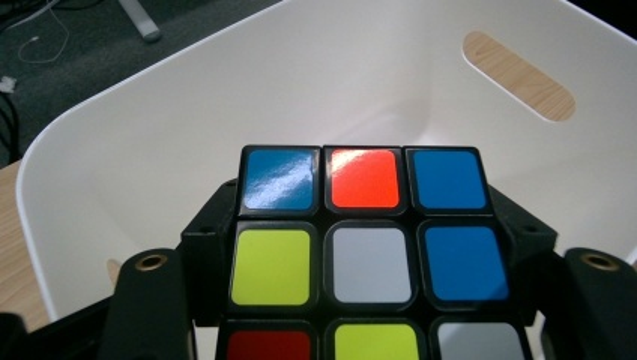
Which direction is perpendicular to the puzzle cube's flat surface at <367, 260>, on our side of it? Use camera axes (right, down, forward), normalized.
x=-0.01, y=-0.48, z=-0.88

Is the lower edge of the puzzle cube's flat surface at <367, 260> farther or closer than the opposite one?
Closer.

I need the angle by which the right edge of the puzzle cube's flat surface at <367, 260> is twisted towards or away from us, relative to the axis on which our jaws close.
Towards us by 1 deg.

